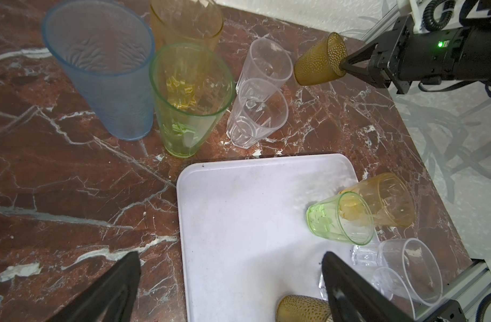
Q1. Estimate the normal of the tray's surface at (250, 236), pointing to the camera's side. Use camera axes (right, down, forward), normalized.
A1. (0.40, -0.32, -0.86)

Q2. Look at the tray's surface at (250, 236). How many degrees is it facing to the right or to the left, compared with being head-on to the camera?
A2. to the right by 25 degrees

